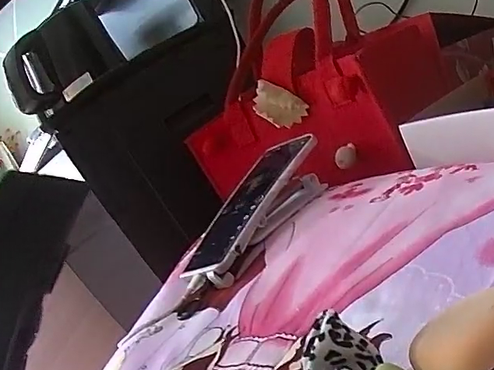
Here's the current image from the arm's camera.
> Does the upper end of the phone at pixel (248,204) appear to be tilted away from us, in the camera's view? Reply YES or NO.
YES
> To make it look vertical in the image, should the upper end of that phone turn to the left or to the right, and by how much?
Turn it left by 35°.
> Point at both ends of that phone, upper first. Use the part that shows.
(305,130) and (199,284)
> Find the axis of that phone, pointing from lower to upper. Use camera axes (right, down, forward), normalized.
[0.48, -0.72, 0.51]
